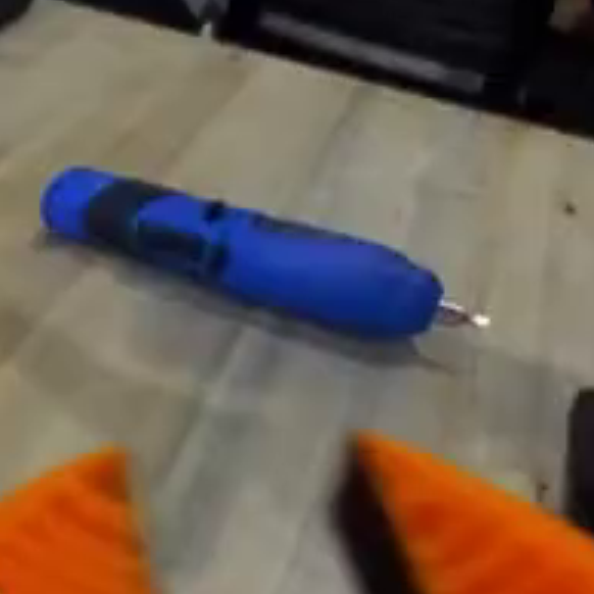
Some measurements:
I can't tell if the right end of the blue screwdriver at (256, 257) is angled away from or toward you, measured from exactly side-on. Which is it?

toward me

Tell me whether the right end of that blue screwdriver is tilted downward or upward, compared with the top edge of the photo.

downward

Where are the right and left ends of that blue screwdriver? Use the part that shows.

(486, 327) and (45, 191)

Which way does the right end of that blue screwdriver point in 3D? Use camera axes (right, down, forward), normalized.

(0.94, 0.32, -0.10)

